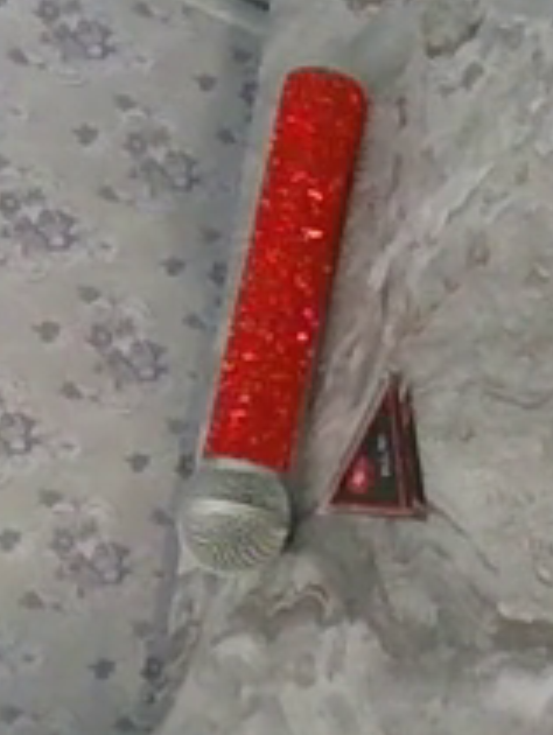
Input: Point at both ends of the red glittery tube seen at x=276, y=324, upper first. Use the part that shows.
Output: x=325, y=69 and x=229, y=569
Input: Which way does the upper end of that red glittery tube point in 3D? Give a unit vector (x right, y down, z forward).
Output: x=0.18, y=-0.94, z=0.27
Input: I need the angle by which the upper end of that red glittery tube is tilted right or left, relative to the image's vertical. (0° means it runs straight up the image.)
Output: Right by 11 degrees.
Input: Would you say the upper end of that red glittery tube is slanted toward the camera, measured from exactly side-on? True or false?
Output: False.
